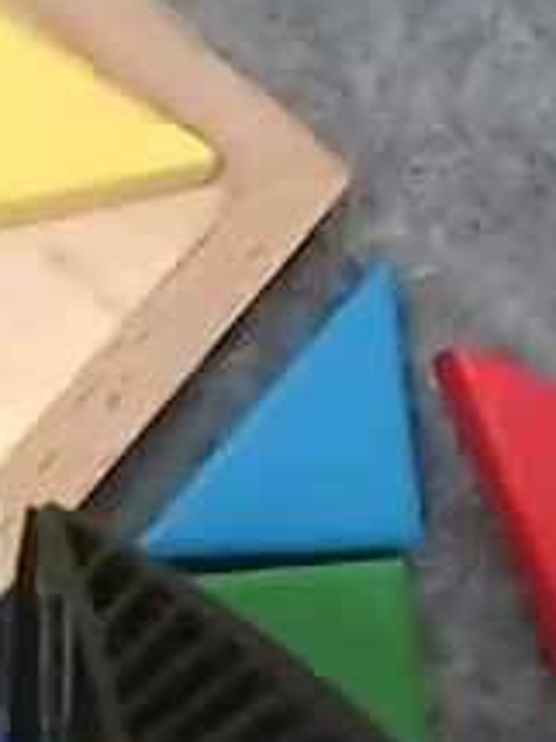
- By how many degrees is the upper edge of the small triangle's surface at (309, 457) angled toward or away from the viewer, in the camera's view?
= away by 10°
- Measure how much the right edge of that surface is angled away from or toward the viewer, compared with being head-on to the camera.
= away by 17°
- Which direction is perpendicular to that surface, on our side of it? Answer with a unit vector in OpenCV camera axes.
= [0.27, -0.21, -0.94]
